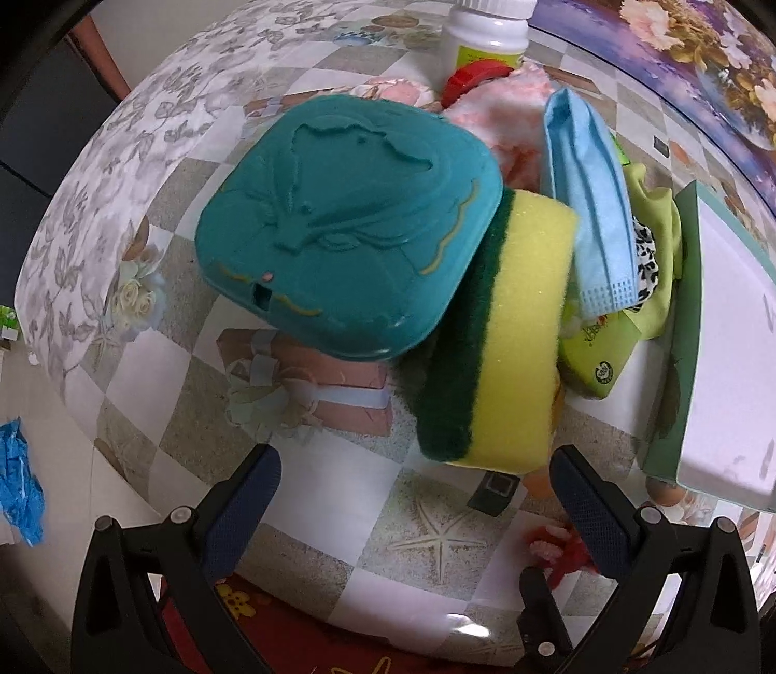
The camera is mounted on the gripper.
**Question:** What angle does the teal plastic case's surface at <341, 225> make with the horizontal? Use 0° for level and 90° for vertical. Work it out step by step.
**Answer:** Normal (right, down, forward): x=-0.04, y=-0.09, z=-0.99
Up: x=-0.04, y=-0.18, z=-0.98
Result: 5°.

